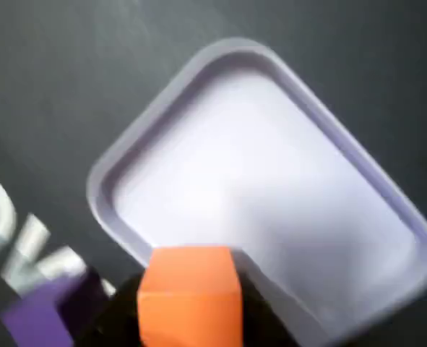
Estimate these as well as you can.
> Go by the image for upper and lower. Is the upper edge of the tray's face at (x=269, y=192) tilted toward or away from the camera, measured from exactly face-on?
toward
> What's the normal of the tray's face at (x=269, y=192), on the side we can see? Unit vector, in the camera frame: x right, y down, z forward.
x=-0.03, y=0.23, z=-0.97
